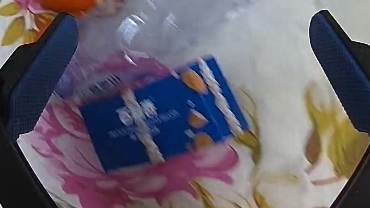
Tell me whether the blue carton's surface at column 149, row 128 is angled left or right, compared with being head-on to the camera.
left
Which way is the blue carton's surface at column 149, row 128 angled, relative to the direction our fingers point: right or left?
left
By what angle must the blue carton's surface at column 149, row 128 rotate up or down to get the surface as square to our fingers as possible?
turn it down by 43°
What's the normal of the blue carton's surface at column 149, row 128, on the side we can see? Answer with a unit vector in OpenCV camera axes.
(-0.28, 0.09, -0.96)
